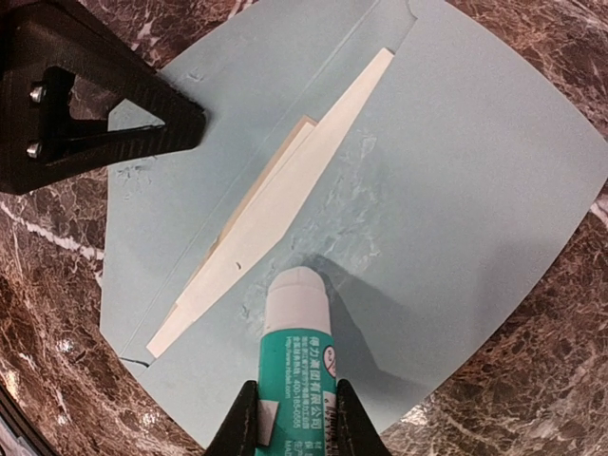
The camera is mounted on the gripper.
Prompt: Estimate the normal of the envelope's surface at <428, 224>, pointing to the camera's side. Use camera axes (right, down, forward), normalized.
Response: [-0.24, 0.04, -0.97]

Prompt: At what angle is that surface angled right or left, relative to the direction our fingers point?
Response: 16° left

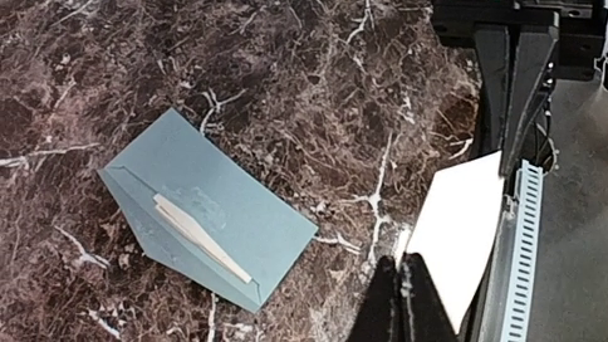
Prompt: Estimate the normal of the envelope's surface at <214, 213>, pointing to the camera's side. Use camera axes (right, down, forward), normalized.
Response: [0.21, -0.38, -0.90]

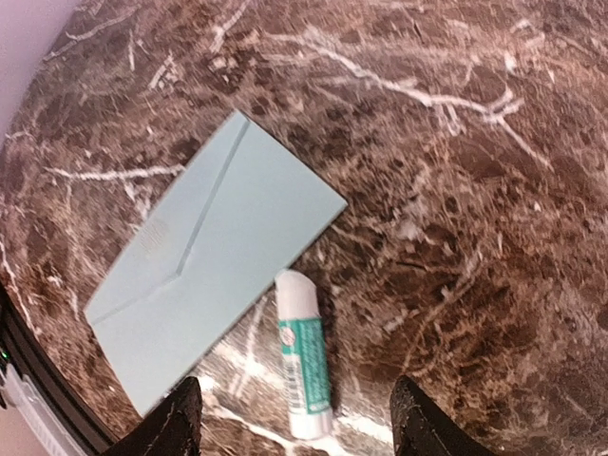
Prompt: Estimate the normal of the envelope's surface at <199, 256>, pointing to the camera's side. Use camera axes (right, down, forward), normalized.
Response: [-0.31, -0.20, -0.93]

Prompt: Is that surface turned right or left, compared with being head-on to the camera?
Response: Left

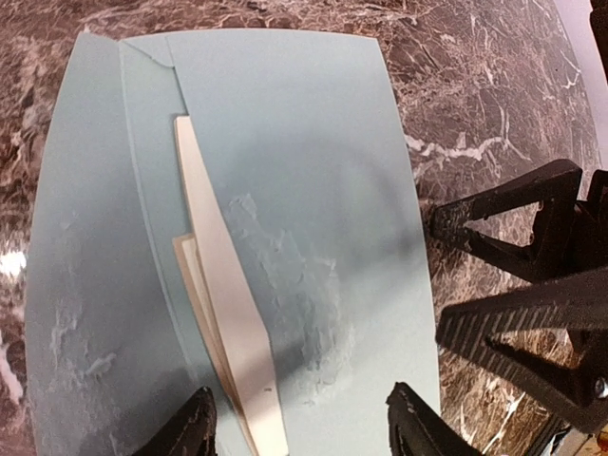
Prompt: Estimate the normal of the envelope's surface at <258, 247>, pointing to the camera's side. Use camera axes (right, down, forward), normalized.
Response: [0.45, -0.02, -0.90]

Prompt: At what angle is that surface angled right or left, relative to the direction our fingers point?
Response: 28° right

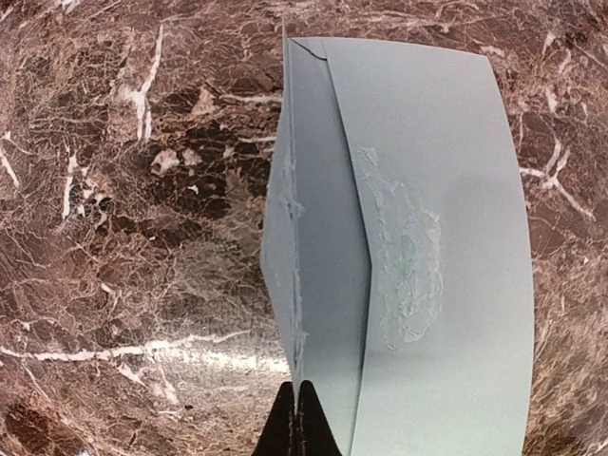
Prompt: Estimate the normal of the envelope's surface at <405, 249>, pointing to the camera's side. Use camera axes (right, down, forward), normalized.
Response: [-0.01, 0.05, -1.00]

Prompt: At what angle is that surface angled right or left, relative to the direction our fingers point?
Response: 2° left

